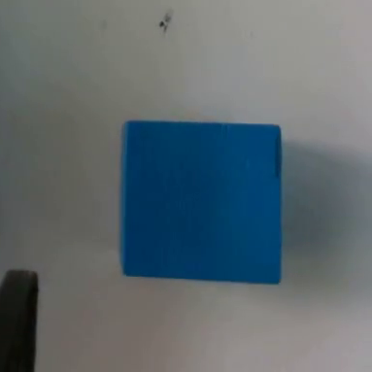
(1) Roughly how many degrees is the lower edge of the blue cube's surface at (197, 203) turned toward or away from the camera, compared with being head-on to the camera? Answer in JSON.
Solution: {"direction": "away", "degrees": 2}
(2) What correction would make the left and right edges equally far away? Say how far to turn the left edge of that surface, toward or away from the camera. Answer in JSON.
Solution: {"turn": "away", "degrees": 7}
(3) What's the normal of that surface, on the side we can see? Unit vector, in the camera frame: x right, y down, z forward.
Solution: [0.10, 0.00, -0.99]
